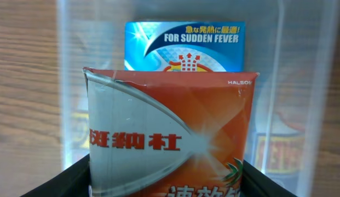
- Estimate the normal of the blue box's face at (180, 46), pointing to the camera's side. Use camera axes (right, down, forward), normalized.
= [-0.02, 0.09, -1.00]
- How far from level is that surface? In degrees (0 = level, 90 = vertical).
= 3 deg
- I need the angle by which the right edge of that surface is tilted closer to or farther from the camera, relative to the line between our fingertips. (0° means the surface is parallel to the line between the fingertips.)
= closer by 3 deg
